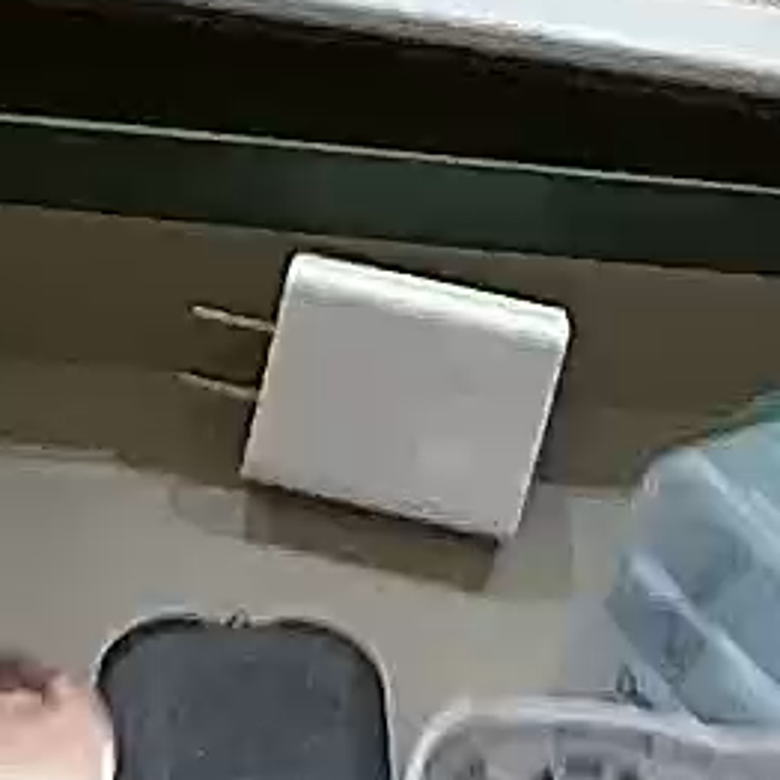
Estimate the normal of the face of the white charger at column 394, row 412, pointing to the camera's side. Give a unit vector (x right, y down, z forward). [0.03, 0.25, -0.97]
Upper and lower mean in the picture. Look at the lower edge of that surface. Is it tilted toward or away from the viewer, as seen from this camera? Away from the viewer.
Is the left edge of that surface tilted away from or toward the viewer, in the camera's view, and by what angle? 2 deg toward the viewer.
